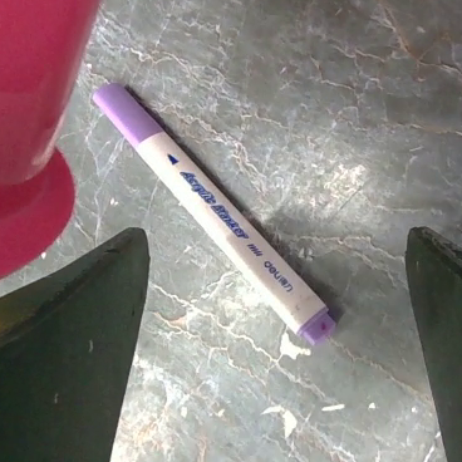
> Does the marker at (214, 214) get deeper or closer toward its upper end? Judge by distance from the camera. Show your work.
Ends: upper (101, 86); lower (325, 339)
Axis, lower to upper (right, down, forward): x=-0.62, y=-0.70, z=0.36
Result: deeper
